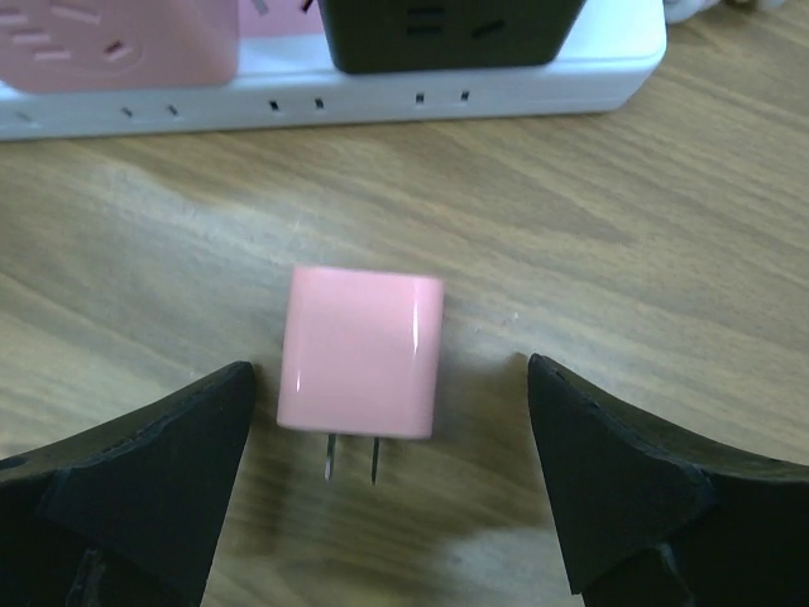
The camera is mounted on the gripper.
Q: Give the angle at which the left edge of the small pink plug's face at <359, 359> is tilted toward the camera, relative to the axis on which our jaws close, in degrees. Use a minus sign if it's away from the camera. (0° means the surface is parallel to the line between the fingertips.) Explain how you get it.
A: Normal (right, down, forward): [0.02, -0.08, -1.00]
Line between the fingertips: [1.00, -0.01, -0.01]
Result: 2
